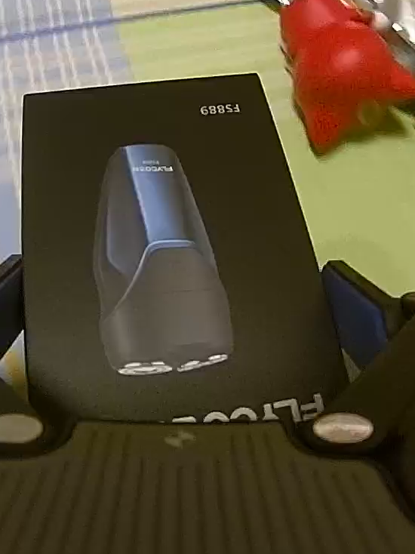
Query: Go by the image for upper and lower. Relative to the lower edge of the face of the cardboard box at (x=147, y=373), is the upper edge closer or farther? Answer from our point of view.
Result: Farther.
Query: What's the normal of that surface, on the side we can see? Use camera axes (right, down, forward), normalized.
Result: x=0.02, y=-0.36, z=-0.93
